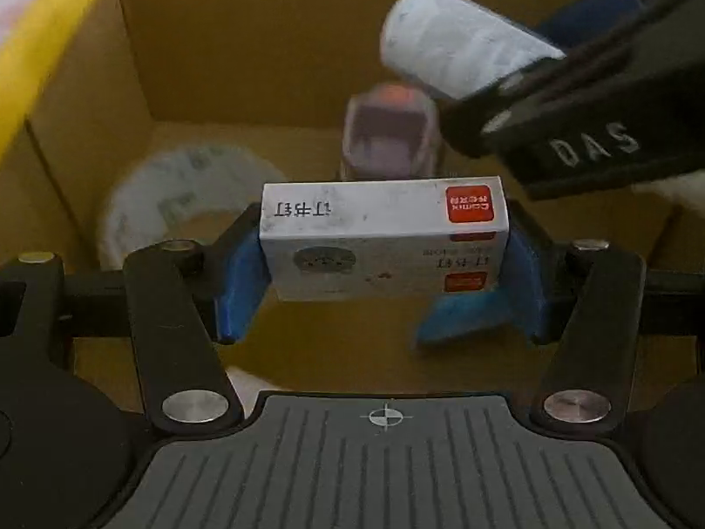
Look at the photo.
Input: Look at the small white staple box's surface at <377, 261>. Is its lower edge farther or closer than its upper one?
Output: farther
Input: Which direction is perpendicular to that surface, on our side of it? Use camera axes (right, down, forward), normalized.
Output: (-0.01, 0.79, -0.61)
